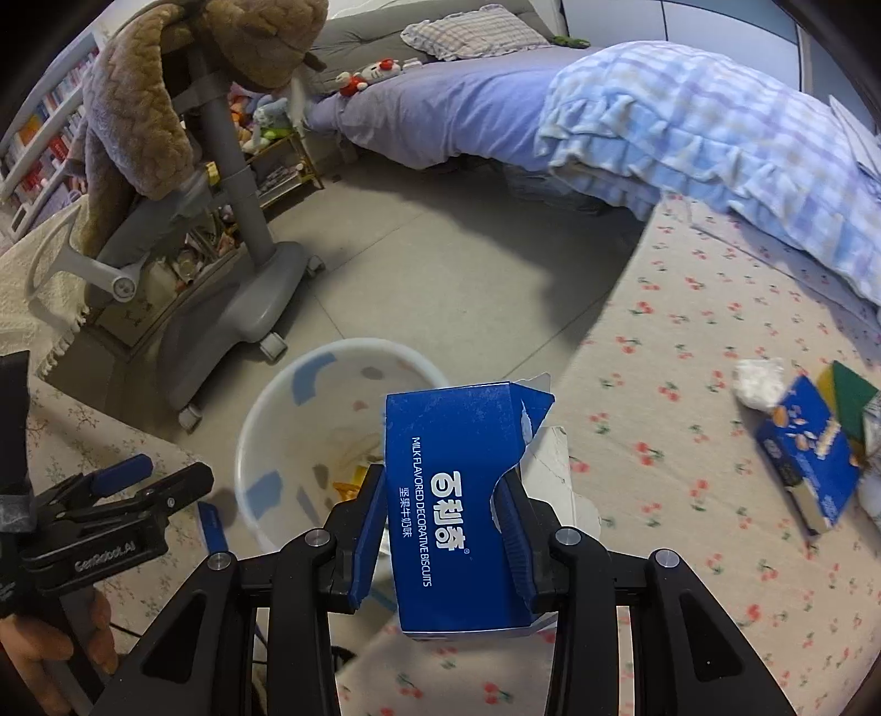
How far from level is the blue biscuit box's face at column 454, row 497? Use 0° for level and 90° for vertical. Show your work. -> Normal (right, down, forward): (-0.13, -0.50, -0.86)
Up: (-0.24, -0.55, -0.80)
Result: 8°.
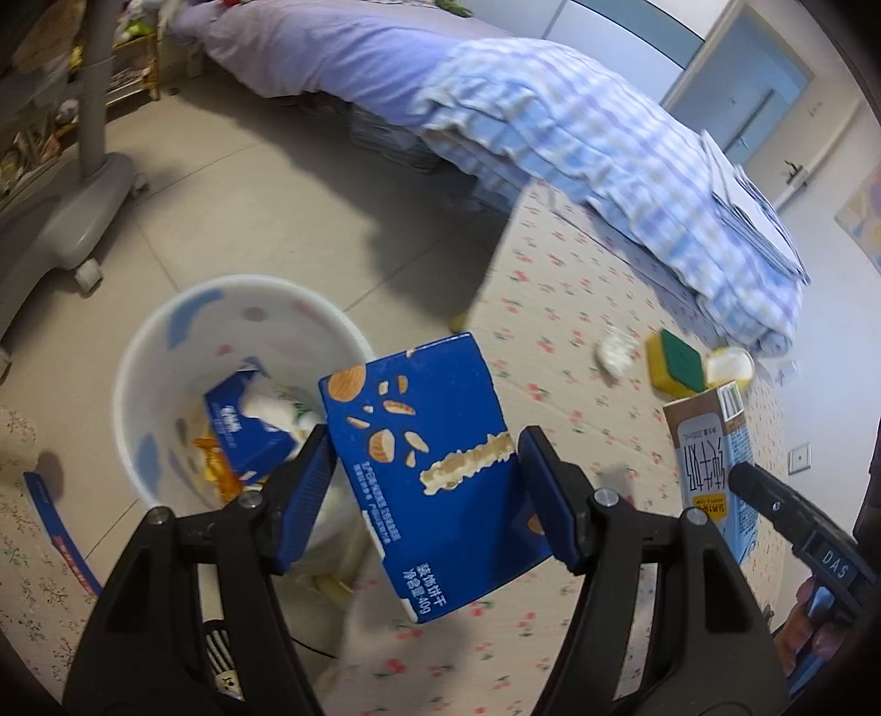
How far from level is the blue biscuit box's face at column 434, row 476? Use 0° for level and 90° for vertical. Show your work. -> Normal (right, down, forward): (0.21, -0.35, -0.91)
Up: (0.34, -0.42, -0.84)
Result: 9°.
